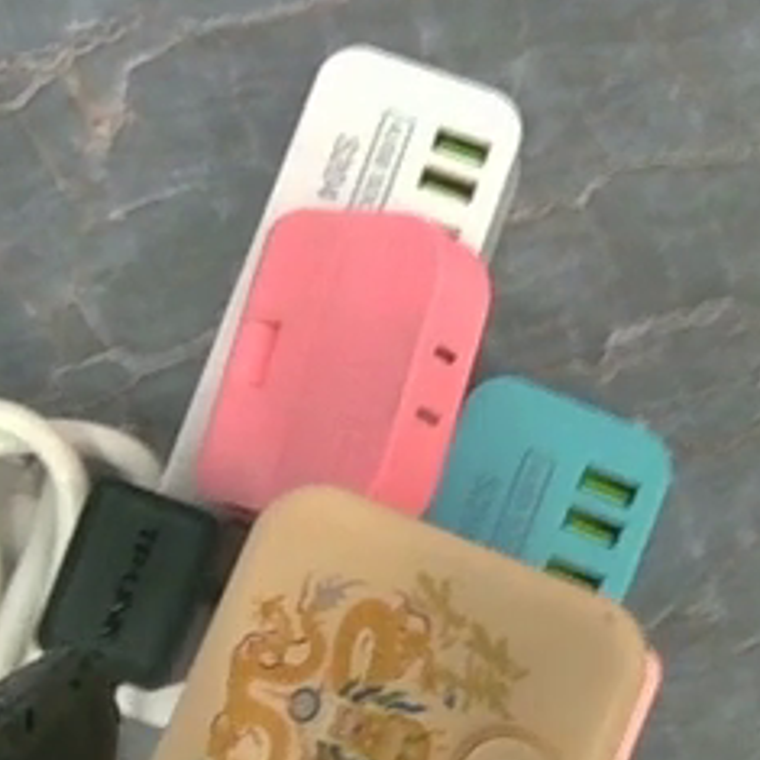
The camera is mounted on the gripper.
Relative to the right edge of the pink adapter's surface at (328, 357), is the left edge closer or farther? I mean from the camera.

farther

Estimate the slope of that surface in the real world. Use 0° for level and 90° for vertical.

34 deg

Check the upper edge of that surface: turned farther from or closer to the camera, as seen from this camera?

farther

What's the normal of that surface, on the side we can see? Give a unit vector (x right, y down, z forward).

(-0.60, -0.30, -0.75)

